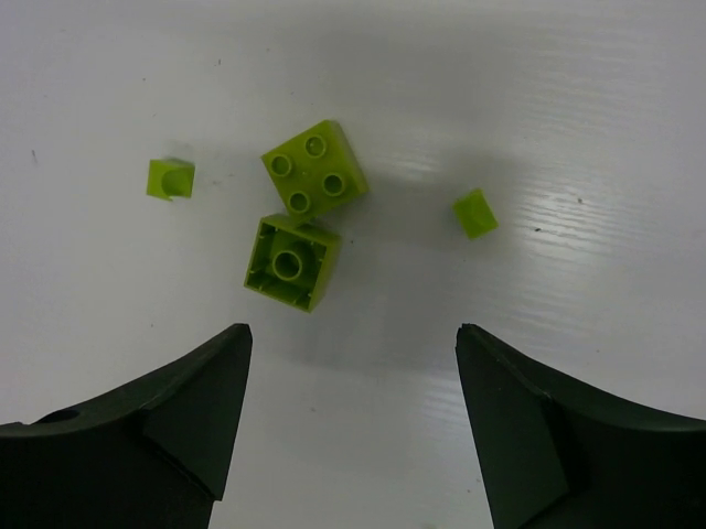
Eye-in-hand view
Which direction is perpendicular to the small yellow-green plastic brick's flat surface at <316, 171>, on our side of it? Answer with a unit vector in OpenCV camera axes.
[-0.21, 0.22, -0.95]

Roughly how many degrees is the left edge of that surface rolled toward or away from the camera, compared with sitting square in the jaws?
12 deg away from the camera

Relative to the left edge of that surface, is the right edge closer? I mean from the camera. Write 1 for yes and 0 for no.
1

